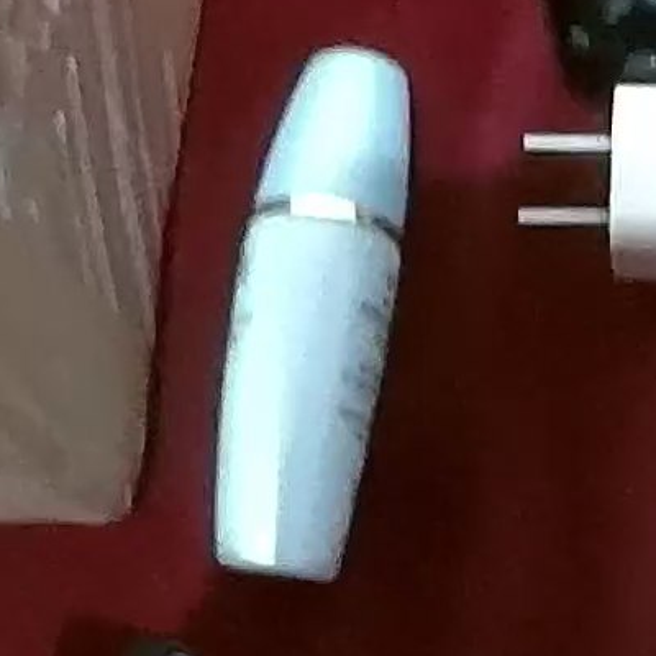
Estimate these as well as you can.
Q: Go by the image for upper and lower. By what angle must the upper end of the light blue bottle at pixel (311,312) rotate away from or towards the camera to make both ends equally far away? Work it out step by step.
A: Ends: upper (360,48); lower (277,578)
Axis, lower to upper (right, down, forward): (0.14, -0.96, 0.26)
Result: Turn it towards the camera by 17 degrees.
